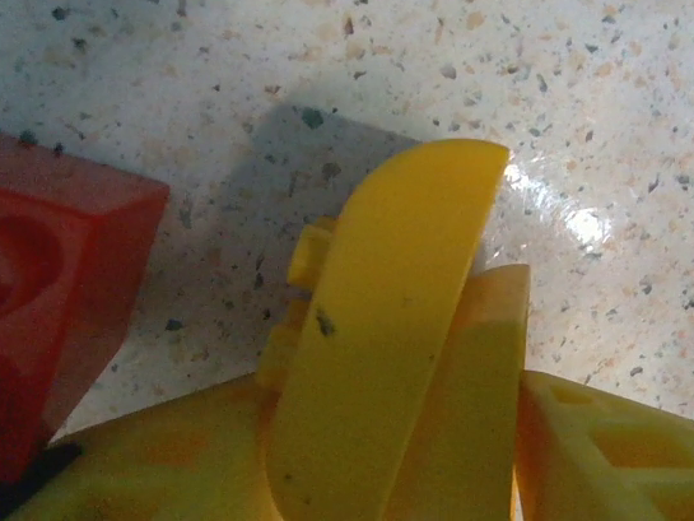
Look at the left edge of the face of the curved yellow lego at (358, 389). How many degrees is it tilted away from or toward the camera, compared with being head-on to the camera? 4 deg away
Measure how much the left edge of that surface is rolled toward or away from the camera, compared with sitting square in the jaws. 1 deg toward
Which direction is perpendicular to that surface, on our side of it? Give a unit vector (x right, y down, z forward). (-0.10, 0.01, -1.00)
